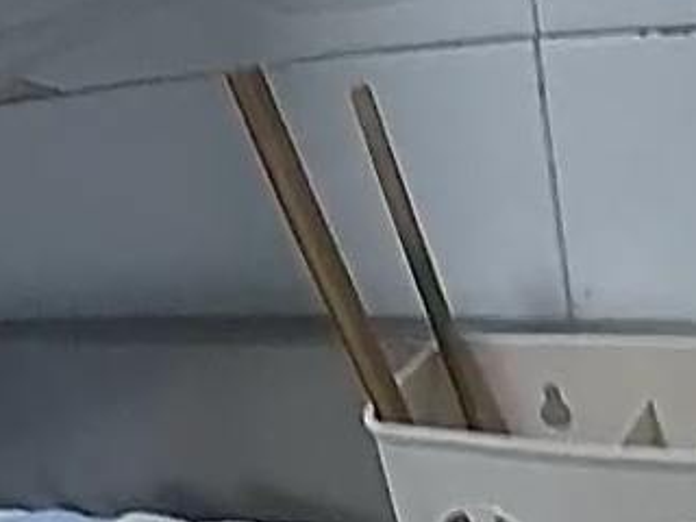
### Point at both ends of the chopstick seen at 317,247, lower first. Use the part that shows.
397,428 and 240,65

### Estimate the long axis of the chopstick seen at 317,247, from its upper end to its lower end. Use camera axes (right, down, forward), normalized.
[0.39, 0.89, 0.22]

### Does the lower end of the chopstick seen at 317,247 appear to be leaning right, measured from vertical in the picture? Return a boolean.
true

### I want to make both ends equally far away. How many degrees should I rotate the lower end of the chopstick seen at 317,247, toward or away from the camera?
turn it 12° toward the camera

